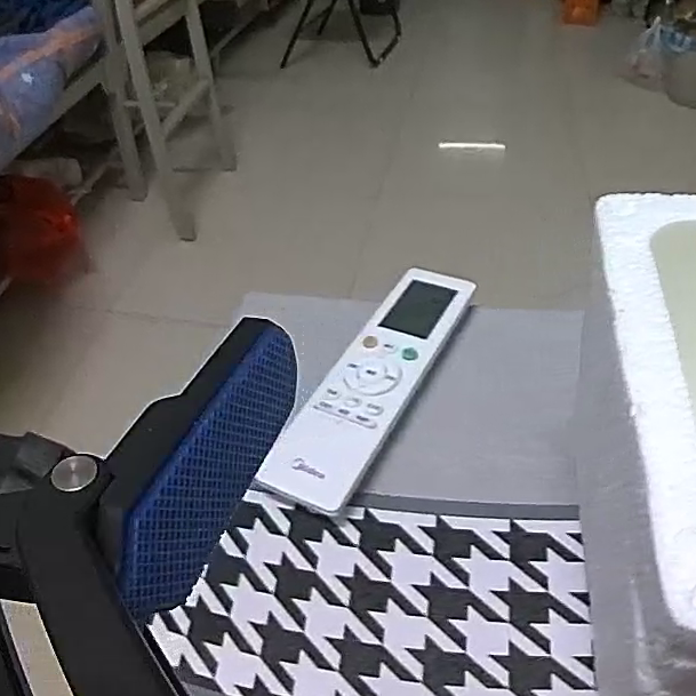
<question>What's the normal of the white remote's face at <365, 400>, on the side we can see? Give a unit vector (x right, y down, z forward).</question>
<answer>x=-0.10, y=-0.71, z=-0.70</answer>
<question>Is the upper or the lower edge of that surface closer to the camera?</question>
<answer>the lower edge</answer>
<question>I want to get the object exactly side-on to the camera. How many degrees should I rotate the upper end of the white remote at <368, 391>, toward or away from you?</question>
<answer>turn it 35° toward me</answer>
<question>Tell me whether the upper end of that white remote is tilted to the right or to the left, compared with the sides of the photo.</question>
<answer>to the right</answer>
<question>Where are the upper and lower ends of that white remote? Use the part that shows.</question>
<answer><453, 268> and <285, 512></answer>
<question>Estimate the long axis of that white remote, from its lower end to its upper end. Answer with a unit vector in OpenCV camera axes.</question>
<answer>x=0.50, y=-0.64, z=0.58</answer>
